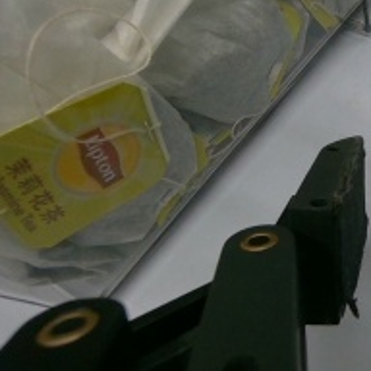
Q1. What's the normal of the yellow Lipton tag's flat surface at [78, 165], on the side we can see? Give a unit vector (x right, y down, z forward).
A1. (0.61, 0.43, -0.66)

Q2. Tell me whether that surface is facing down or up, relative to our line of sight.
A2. down

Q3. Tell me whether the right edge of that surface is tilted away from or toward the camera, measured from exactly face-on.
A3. away from the camera

